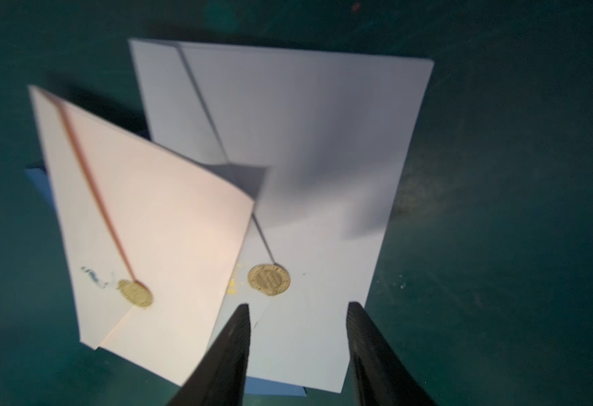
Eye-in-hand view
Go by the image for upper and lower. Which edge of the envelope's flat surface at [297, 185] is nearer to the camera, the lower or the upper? the upper edge
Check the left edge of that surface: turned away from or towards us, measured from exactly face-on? away from us
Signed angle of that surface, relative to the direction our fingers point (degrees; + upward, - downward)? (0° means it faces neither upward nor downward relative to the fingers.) -1
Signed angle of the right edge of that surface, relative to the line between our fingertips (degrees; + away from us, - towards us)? -8
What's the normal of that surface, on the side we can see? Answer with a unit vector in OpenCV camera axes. x=-0.14, y=0.50, z=-0.86
